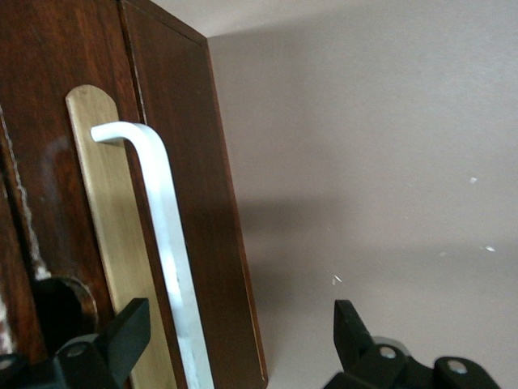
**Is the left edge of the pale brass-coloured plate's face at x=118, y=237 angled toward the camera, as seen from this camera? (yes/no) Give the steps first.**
Normal (right, down, forward): x=0.92, y=-0.13, z=-0.38
Result: yes

